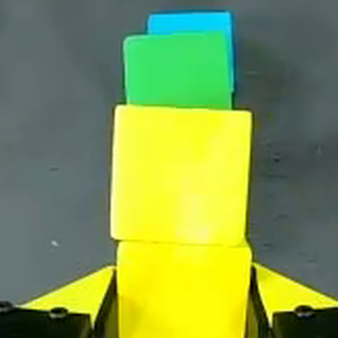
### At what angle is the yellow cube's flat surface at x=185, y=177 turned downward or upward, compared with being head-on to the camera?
down by 7 degrees

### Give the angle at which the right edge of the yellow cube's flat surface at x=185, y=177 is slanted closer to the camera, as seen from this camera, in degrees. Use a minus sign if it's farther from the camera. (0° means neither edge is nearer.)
1

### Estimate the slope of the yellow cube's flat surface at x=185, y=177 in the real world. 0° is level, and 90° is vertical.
2 degrees

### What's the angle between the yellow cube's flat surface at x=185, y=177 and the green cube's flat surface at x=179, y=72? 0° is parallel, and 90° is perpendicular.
3 degrees

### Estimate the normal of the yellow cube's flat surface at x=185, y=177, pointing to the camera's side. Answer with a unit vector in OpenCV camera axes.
x=-0.05, y=0.11, z=-0.99

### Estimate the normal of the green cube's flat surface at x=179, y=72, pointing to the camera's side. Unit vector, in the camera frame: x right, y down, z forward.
x=-0.10, y=0.12, z=-0.99

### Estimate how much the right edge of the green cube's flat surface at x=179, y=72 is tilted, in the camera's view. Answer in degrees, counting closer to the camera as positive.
5

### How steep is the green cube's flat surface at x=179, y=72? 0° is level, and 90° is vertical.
1 degree

